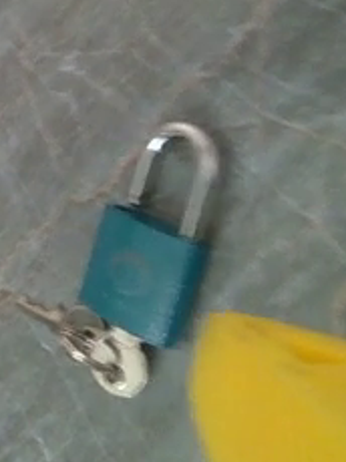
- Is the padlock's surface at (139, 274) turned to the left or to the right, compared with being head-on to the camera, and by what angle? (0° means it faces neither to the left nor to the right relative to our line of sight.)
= 29 degrees left
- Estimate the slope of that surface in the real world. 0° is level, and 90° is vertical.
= 7 degrees
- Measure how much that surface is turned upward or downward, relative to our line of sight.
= 7 degrees down
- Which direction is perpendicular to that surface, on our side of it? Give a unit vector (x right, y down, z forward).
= [-0.44, 0.07, -0.90]
